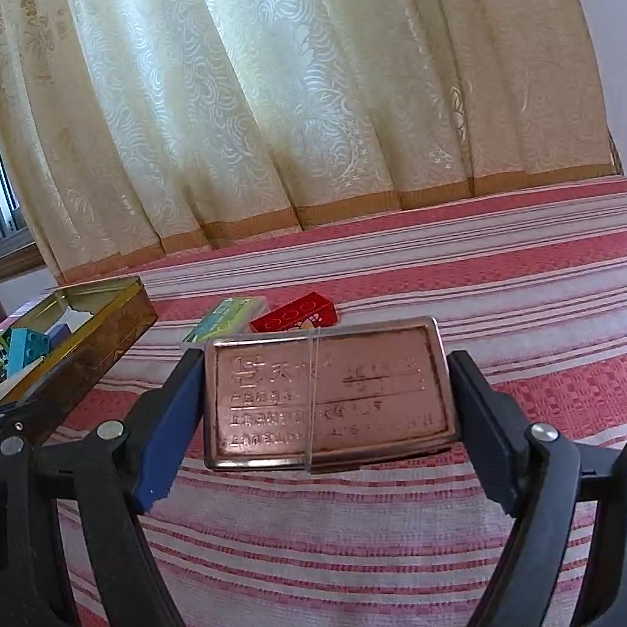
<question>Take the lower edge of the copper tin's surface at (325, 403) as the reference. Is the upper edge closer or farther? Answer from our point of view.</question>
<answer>farther</answer>
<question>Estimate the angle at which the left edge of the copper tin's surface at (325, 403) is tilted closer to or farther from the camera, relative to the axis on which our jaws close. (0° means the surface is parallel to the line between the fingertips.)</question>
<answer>farther by 4°</answer>
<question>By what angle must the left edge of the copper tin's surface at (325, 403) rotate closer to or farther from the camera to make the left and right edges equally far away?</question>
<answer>turn it closer to the camera by 3°</answer>
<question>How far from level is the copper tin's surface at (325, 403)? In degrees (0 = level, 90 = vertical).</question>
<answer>31°</answer>
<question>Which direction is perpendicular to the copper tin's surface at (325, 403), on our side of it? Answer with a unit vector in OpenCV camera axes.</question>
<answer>[-0.08, -0.49, -0.87]</answer>
